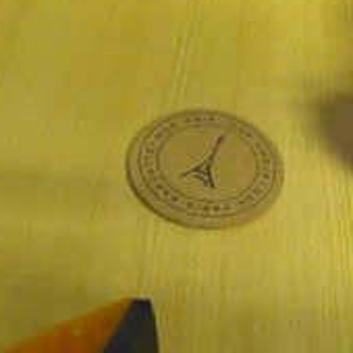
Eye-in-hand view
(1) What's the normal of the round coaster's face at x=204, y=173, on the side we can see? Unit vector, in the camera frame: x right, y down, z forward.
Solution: x=0.08, y=-0.52, z=-0.85
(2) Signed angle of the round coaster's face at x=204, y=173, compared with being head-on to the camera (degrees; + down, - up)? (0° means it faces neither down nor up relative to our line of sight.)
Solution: -32
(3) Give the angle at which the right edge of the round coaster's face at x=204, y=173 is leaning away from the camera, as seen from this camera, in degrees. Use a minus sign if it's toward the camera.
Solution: 7
